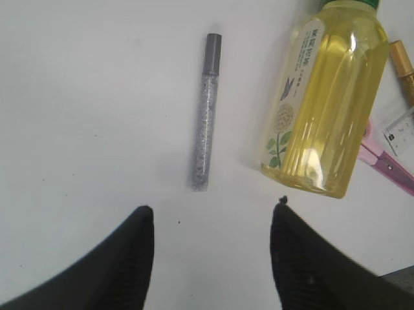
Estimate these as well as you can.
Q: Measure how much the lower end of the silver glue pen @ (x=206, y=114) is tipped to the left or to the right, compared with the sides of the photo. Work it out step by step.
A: Ends: lower (x=198, y=191); upper (x=214, y=33)
Result: 6 degrees to the left
